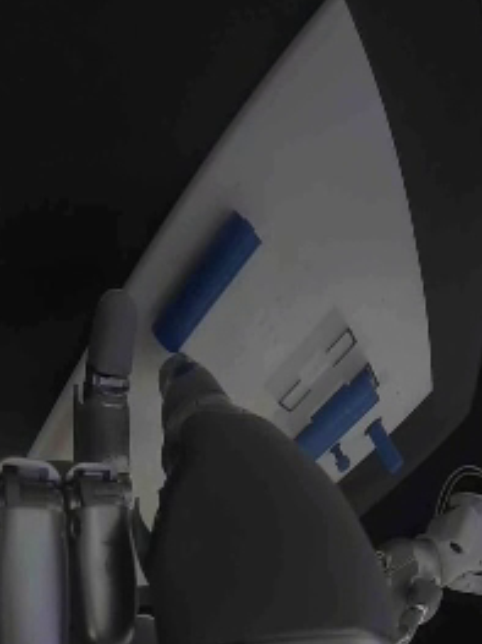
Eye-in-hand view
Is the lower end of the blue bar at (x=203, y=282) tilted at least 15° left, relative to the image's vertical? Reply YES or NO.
YES
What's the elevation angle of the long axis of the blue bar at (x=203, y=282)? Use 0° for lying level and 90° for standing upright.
0°
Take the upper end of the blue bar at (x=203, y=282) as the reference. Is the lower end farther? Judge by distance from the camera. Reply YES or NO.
YES
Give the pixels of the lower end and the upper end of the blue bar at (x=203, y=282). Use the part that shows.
(x=159, y=341) and (x=248, y=221)
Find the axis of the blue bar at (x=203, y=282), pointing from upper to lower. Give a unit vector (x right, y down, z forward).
(-0.71, 0.69, 0.13)
